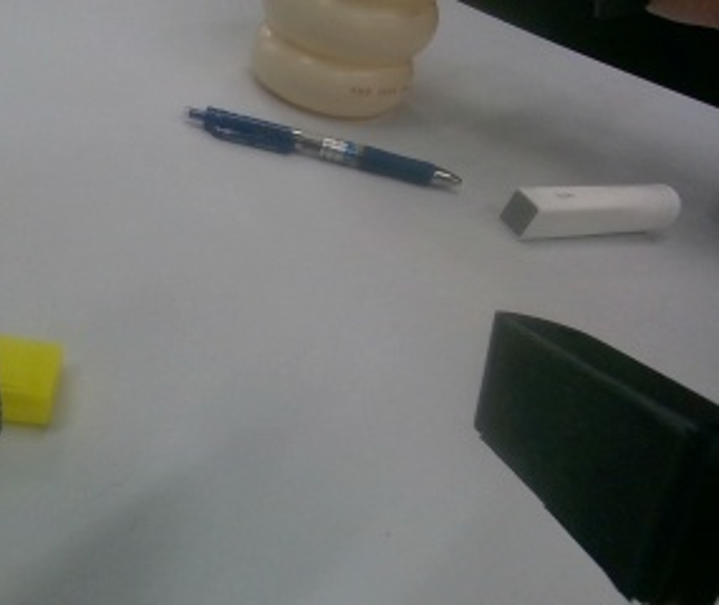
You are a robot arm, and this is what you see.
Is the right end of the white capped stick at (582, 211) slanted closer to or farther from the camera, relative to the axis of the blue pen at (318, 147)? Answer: farther from the camera
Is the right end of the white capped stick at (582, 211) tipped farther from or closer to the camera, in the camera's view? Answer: farther from the camera
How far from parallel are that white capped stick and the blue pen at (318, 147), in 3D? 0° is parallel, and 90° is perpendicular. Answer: 24°
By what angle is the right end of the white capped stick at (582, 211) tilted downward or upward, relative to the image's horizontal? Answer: 3° upward
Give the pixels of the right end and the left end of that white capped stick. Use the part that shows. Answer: (679, 206) and (500, 215)
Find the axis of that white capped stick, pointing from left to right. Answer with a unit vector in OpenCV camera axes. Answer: [0.86, -0.08, 0.51]
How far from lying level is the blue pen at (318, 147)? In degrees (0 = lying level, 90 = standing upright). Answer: 0°
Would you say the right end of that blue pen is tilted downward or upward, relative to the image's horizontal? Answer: downward
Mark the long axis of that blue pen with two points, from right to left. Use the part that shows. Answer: (460, 182) and (187, 115)
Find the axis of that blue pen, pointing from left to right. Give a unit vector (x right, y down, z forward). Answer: [0.93, 0.25, 0.27]
